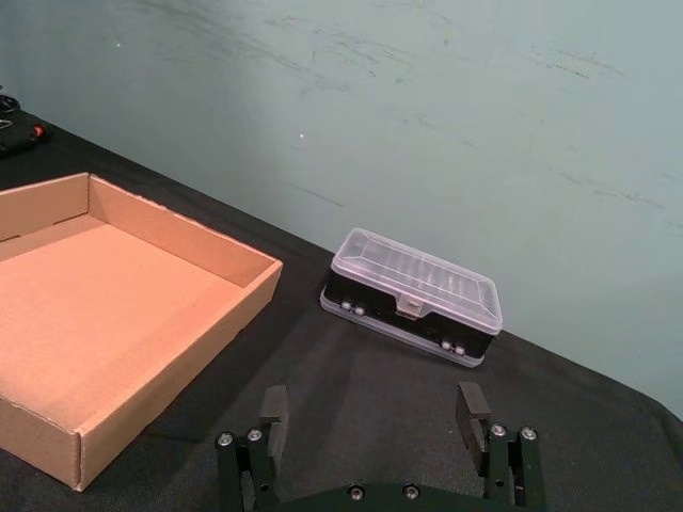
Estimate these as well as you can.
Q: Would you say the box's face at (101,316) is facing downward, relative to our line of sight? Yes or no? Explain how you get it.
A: Normal (right, down, forward): (0.31, -0.84, -0.44)
Result: No.
